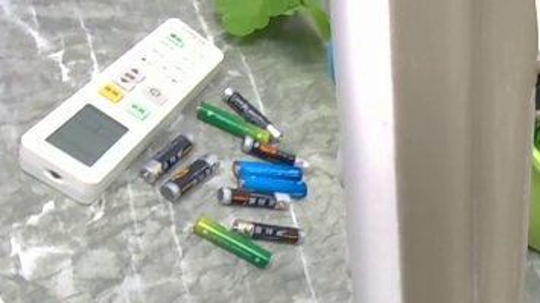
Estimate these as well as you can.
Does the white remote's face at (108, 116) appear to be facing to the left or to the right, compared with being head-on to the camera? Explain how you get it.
Normal (right, down, forward): [0.39, -0.63, -0.67]
Result: To the right.
